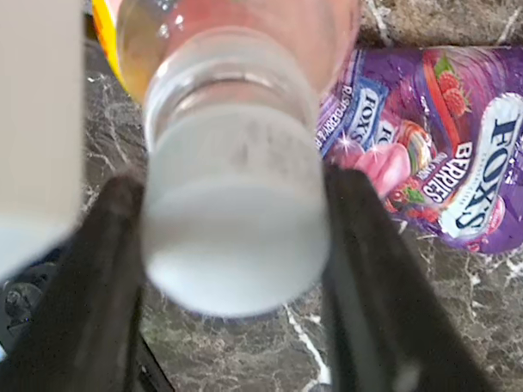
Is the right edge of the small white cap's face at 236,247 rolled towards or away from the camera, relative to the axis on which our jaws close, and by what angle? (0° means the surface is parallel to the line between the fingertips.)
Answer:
Away by 4 deg.
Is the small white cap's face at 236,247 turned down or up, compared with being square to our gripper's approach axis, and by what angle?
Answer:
Up by 6 deg.
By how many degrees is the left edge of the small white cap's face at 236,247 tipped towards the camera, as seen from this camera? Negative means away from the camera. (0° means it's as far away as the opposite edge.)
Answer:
5
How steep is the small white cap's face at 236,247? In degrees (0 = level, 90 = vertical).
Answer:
2 deg.
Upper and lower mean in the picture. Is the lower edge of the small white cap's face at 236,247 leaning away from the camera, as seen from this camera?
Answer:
Yes.
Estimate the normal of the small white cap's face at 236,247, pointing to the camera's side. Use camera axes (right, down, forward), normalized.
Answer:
[0.09, 0.74, -0.66]
